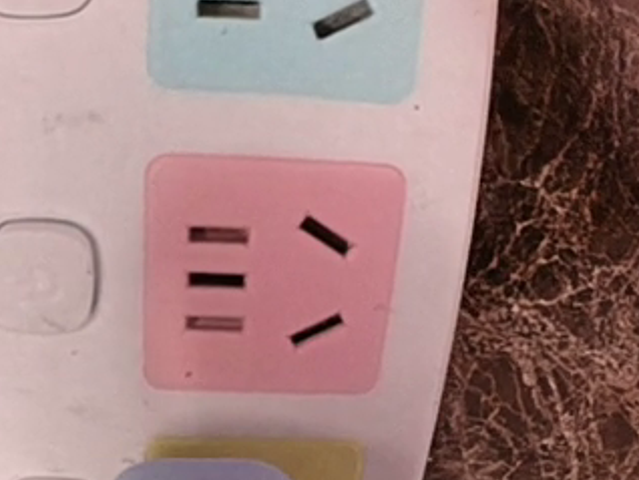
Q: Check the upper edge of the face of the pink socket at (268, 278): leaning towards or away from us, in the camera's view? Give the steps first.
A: Normal (right, down, forward): (0.14, 0.33, -0.93)
Result: towards us
